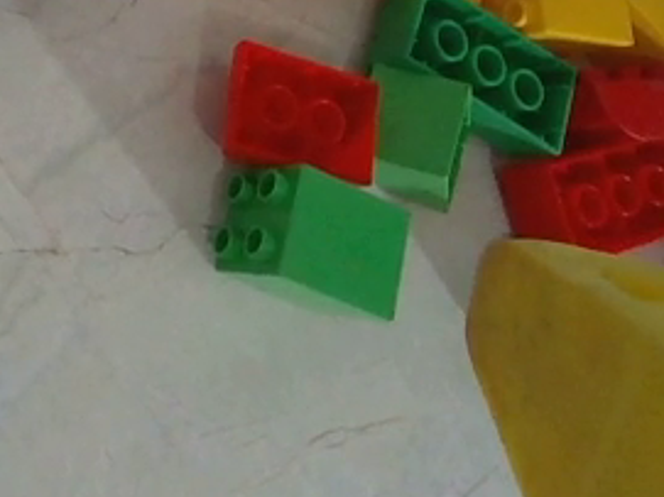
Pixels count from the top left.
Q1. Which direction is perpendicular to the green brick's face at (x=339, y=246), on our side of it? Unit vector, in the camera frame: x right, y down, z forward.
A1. [0.60, -0.02, -0.80]

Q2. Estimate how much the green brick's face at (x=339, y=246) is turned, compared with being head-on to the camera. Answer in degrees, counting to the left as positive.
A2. -37

